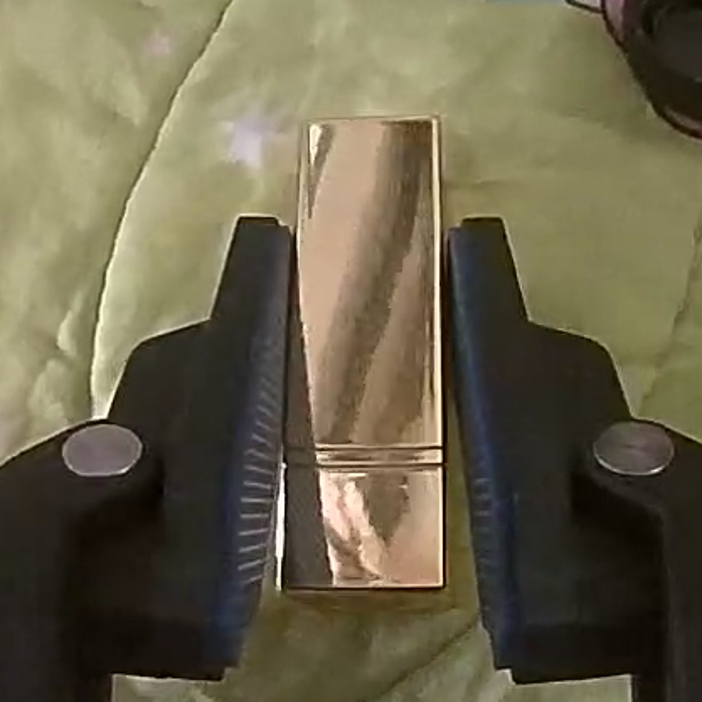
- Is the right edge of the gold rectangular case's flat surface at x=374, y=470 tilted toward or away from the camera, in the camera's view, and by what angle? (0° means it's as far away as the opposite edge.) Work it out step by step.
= Normal (right, down, forward): [-0.07, -0.21, -0.97]
Result: 3 deg toward the camera
